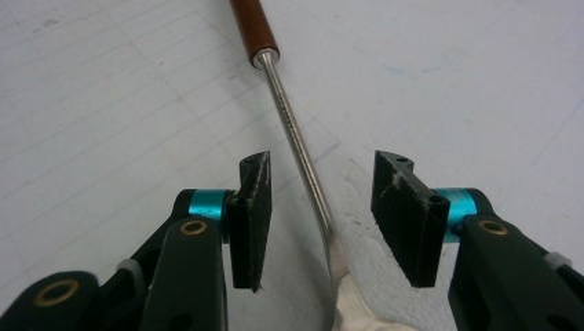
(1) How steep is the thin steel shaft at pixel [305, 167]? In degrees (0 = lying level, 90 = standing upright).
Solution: 10 degrees.
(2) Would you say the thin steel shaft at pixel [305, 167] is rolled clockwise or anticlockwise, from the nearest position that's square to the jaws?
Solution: Anticlockwise.
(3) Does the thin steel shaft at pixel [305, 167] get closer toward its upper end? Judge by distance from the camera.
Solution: No.
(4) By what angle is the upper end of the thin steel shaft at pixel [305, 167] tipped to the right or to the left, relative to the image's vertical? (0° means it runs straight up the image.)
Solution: 20 degrees left.
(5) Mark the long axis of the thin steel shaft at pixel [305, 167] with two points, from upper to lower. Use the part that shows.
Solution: [263, 51] and [347, 284]
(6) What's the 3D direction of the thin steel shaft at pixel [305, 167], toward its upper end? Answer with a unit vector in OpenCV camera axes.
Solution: [-0.32, -0.91, 0.28]
